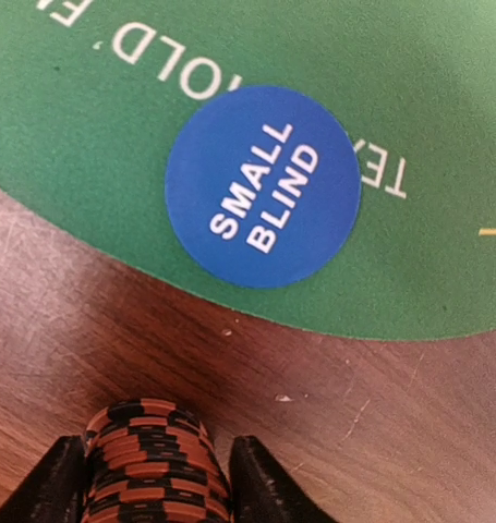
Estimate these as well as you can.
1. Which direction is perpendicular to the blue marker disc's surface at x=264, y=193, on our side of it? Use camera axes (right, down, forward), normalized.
[0.22, 0.24, -0.95]
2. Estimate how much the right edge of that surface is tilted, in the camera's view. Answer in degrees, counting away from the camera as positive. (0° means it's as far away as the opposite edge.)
16
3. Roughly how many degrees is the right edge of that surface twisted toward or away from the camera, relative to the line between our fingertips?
Toward by 1 degree
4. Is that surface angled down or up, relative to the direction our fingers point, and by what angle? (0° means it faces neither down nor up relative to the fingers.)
Up by 10 degrees
